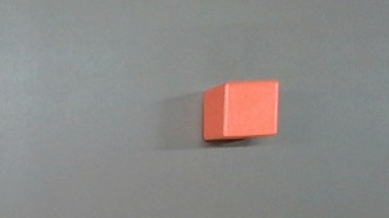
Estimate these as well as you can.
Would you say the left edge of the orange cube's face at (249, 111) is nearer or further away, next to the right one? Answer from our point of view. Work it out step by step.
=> Normal (right, down, forward): x=0.32, y=-0.06, z=-0.95
Result: Nearer
